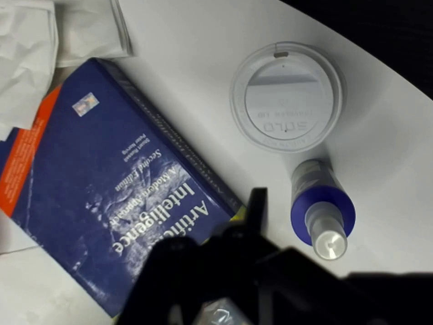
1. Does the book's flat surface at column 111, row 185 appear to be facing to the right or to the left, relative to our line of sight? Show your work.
Normal (right, down, forward): (-0.26, 0.15, -0.96)
Result: to the left
